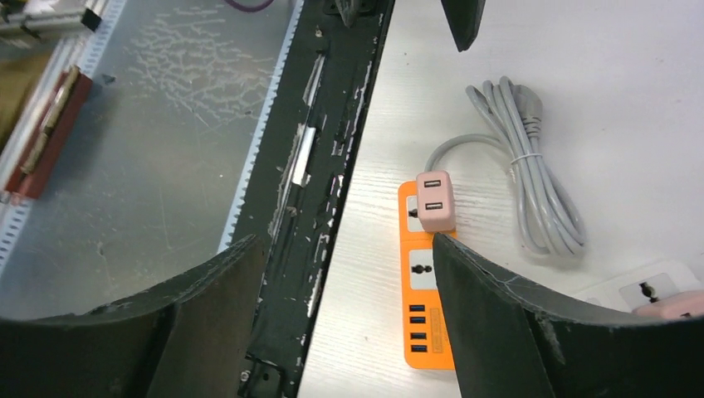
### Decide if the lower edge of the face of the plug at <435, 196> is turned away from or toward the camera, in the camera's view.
toward

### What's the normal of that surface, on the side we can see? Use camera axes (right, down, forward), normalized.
(-0.31, -0.31, -0.90)

